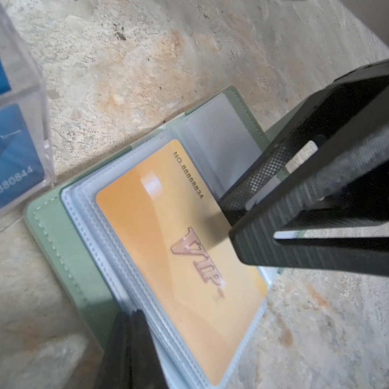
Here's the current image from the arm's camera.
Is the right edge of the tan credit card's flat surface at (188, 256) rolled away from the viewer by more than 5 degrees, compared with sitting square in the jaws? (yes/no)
Yes.
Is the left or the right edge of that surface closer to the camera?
Left.
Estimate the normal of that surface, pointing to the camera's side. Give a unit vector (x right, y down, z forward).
[0.65, -0.23, -0.73]
